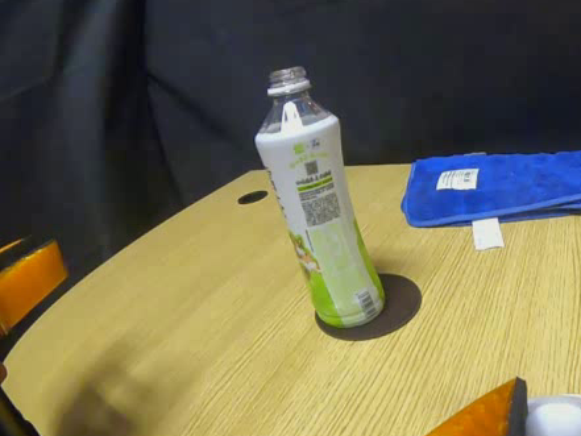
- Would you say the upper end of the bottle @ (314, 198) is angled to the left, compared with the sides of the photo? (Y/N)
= Y
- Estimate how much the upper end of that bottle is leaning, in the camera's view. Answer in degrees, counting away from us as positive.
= -16
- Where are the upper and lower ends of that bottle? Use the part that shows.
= (283, 68) and (363, 324)
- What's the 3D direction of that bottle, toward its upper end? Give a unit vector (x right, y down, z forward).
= (-0.30, -0.91, -0.28)
